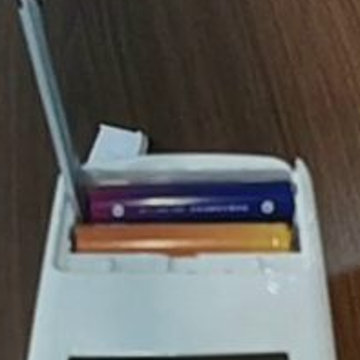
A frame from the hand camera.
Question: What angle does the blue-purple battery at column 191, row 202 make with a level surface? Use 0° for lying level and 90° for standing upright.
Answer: 33°.

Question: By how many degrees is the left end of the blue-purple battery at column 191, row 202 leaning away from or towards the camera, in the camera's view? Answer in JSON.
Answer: {"direction": "away", "degrees": 1}

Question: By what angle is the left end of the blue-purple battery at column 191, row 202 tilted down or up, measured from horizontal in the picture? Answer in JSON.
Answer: {"direction": "down", "degrees": 1}

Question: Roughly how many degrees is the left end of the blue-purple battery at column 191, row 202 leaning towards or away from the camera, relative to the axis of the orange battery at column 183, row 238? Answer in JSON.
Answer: {"direction": "away", "degrees": 2}

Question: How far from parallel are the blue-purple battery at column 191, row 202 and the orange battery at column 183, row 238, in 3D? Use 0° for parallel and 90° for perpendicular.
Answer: 2°.

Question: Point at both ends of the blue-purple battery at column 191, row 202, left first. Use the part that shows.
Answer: column 88, row 205 and column 293, row 200

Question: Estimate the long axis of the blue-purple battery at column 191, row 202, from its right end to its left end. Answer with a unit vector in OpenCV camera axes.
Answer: (-1.00, 0.03, 0.04)

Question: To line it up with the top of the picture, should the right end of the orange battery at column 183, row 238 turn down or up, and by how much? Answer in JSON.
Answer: {"turn": "none", "degrees": 0}

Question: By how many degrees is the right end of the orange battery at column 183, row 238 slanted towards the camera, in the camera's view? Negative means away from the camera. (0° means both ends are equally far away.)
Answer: 0

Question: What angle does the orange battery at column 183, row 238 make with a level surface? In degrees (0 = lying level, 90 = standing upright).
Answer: 35°.

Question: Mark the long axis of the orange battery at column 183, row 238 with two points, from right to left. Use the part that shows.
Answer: column 291, row 238 and column 75, row 237

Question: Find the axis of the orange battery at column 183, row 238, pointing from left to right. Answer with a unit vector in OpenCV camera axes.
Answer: (1.00, 0.00, -0.01)

